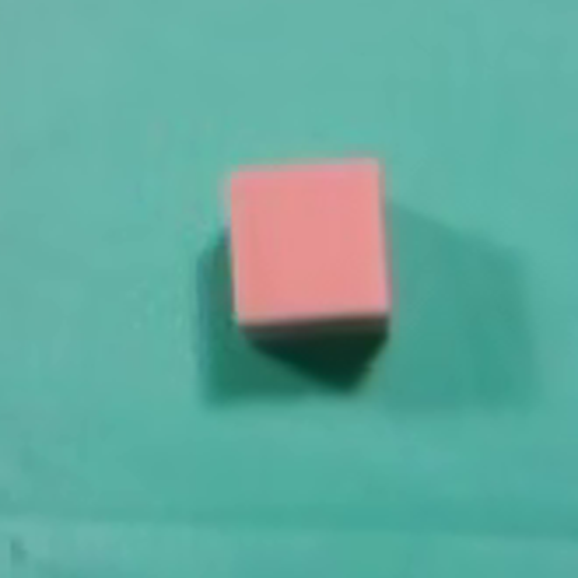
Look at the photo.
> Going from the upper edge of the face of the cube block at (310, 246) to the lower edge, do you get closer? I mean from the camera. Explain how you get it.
Normal (right, down, forward): (-0.08, -0.22, -0.97)
Result: Yes
